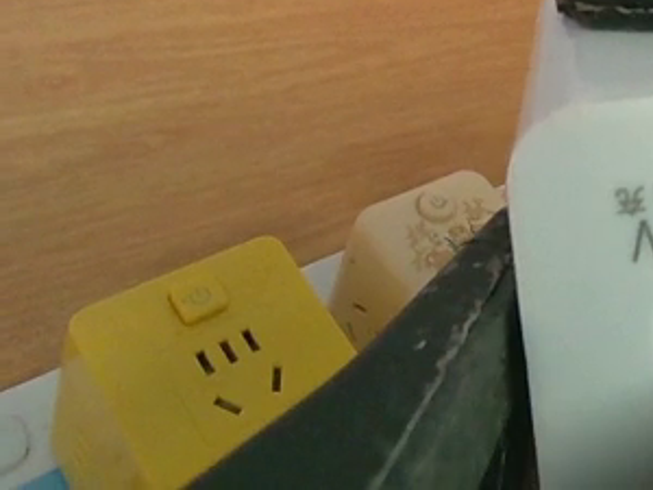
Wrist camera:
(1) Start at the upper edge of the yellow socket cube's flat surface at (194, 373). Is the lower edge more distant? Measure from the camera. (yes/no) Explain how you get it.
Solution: Normal (right, down, forward): [0.19, -0.58, -0.79]
Result: no
